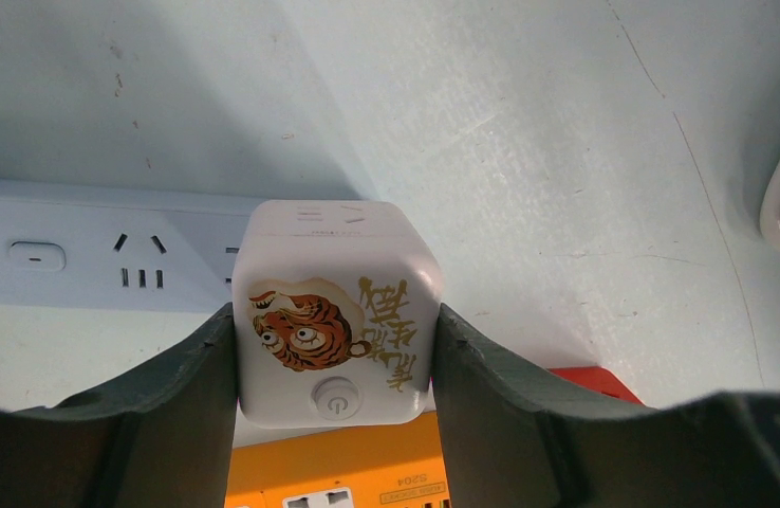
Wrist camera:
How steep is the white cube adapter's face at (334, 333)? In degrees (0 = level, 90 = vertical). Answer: 5 deg
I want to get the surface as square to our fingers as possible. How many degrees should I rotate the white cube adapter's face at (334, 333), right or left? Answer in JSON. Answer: {"turn": "left", "degrees": 5}
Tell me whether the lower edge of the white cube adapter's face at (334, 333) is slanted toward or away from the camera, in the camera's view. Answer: away
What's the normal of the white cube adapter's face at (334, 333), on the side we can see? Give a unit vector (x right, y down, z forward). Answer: [0.16, 0.31, -0.94]
